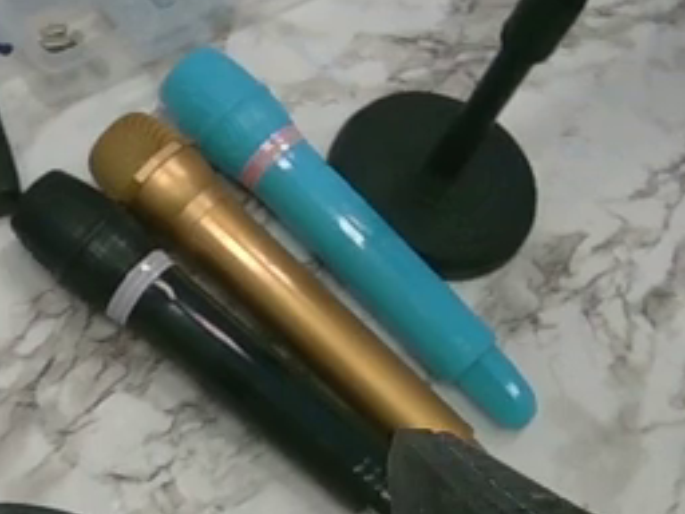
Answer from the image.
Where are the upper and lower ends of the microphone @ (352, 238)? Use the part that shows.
(179, 64) and (532, 418)

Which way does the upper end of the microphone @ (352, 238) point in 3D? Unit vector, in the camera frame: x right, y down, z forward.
x=-0.70, y=-0.71, z=0.09

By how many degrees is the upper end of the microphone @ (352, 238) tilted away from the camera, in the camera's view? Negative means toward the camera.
6

